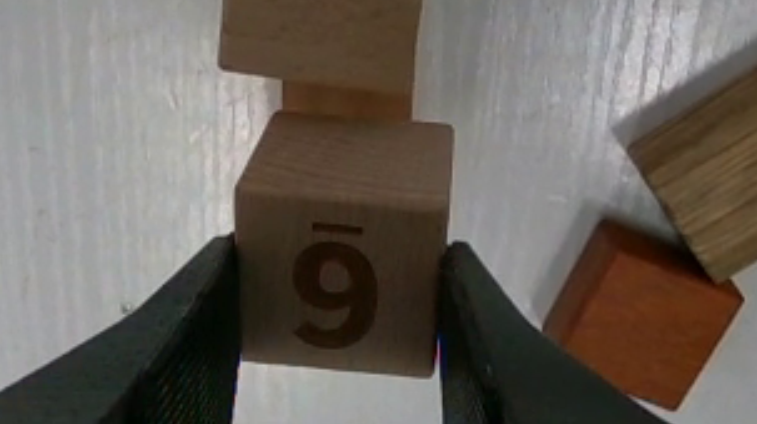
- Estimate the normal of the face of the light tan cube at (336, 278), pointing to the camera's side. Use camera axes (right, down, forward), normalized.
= (-0.06, 0.44, -0.89)
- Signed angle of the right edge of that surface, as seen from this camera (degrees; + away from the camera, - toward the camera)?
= -7
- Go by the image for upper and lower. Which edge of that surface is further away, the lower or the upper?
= Lower
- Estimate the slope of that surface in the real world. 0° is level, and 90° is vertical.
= 3 degrees
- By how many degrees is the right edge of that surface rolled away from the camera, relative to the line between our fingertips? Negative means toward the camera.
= -3
